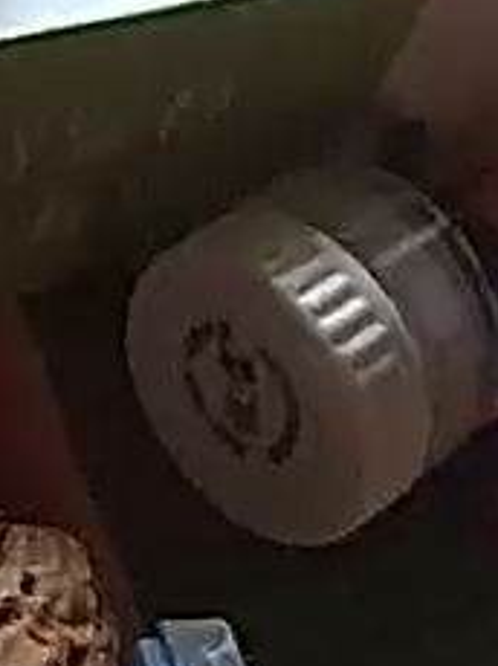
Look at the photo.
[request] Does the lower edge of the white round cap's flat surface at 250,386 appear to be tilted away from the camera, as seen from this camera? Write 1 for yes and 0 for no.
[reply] 1
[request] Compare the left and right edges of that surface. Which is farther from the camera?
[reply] The left edge
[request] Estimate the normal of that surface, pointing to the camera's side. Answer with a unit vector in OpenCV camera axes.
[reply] [-0.63, 0.39, -0.67]
